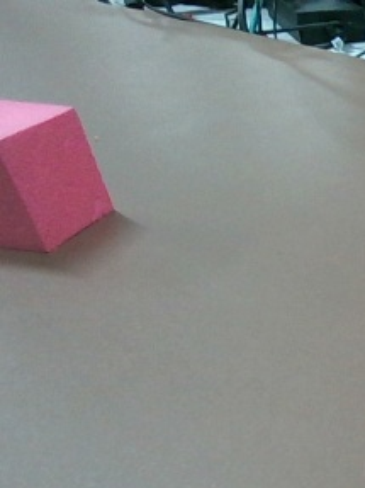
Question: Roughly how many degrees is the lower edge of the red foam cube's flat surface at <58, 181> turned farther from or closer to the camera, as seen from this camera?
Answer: 2 degrees farther

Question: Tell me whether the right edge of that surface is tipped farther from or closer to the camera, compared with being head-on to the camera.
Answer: farther

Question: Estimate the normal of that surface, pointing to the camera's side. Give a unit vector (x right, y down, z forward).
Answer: x=0.84, y=0.06, z=-0.54

